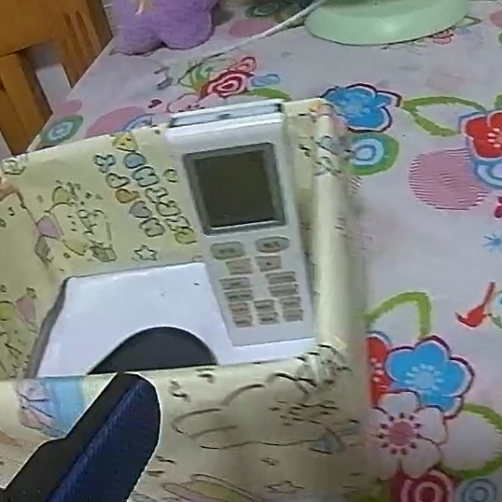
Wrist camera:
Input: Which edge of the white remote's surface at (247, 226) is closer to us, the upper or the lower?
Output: upper
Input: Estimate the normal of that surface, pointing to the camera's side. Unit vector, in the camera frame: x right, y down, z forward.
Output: x=-0.04, y=0.66, z=-0.75
